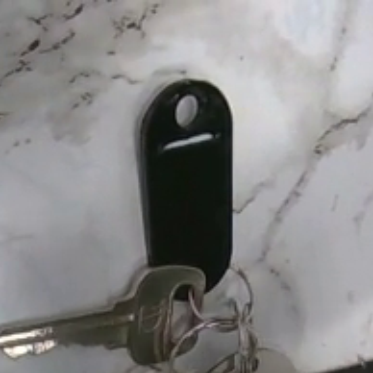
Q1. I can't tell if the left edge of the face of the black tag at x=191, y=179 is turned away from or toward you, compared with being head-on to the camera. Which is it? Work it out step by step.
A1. Normal (right, down, forward): x=0.59, y=0.12, z=-0.80
Result: toward me

